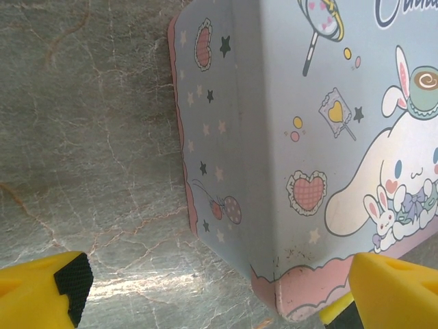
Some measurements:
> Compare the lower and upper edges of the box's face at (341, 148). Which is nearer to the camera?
upper
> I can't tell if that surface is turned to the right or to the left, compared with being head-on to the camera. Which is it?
right
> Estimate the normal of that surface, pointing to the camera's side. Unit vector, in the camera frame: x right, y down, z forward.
[0.51, 0.15, -0.84]
